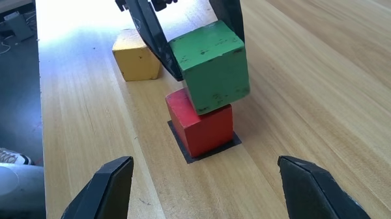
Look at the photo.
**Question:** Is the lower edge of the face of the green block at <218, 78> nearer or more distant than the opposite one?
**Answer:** more distant

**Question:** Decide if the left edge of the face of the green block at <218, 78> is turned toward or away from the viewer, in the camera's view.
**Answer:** toward the viewer

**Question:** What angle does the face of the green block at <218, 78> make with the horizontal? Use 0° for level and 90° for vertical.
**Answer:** 81 degrees

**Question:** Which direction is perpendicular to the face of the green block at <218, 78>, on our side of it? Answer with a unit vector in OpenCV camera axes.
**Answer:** (0.26, 0.55, -0.79)

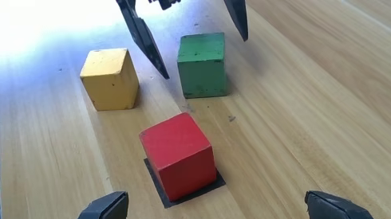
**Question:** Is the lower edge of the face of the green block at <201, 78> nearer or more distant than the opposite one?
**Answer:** more distant

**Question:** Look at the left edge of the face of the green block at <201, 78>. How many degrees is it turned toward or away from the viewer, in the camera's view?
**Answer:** 3 degrees away from the viewer

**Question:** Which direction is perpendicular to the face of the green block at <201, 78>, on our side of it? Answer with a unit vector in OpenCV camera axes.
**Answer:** (-0.06, 0.66, -0.75)

